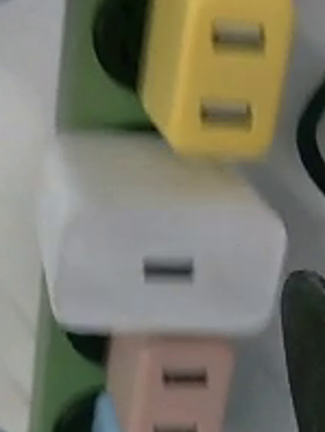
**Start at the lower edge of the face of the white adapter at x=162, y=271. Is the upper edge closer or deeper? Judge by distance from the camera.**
closer

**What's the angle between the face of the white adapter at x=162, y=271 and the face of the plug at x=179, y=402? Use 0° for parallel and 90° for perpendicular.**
3 degrees

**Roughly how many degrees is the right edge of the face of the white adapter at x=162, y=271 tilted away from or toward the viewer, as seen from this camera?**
9 degrees away from the viewer

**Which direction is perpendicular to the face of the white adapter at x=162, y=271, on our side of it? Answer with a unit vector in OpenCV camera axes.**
x=0.14, y=0.38, z=-0.92

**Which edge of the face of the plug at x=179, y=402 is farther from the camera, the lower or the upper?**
the lower edge

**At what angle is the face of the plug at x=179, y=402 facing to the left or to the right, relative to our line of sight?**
12 degrees to the right

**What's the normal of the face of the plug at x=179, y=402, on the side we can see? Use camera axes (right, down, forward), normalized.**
x=0.16, y=0.42, z=-0.89

